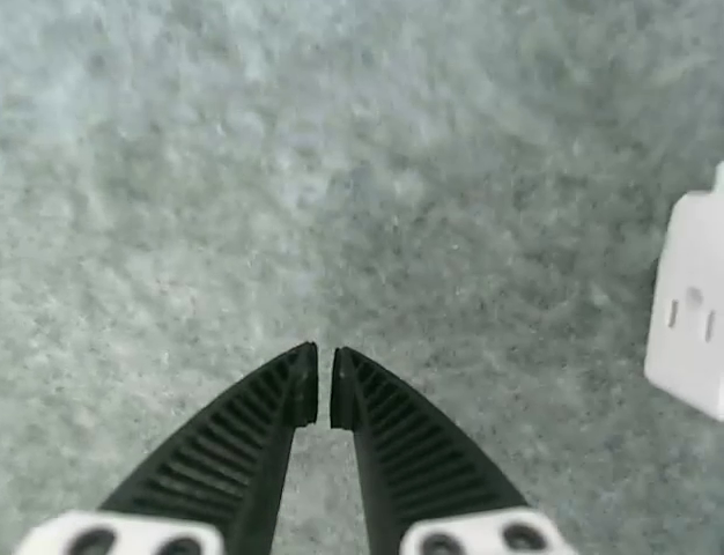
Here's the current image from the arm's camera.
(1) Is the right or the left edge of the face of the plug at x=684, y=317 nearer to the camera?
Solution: Right
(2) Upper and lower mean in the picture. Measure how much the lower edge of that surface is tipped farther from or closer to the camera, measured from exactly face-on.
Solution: Closer by 3 degrees
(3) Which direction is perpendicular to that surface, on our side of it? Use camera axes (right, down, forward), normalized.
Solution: (-0.99, -0.05, -0.10)
